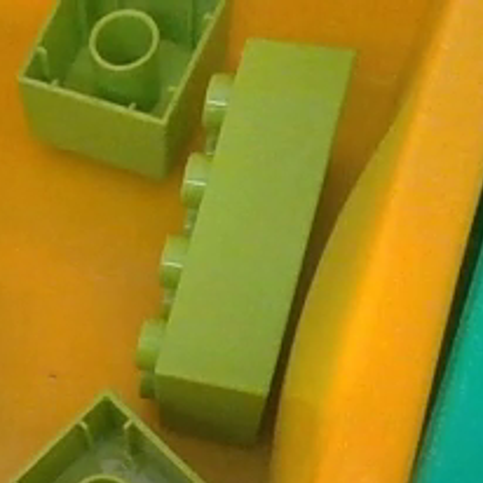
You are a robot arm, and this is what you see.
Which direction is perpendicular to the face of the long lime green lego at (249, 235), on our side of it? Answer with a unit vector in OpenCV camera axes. x=0.02, y=-0.45, z=-0.89
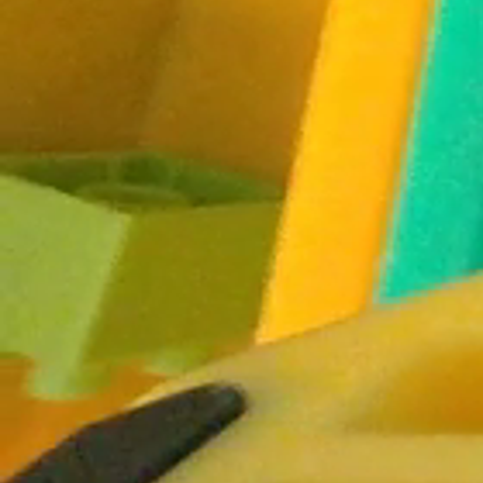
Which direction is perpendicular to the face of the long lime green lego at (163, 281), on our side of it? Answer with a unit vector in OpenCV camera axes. x=0.61, y=0.26, z=-0.75
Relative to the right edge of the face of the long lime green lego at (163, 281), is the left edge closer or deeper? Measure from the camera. Closer
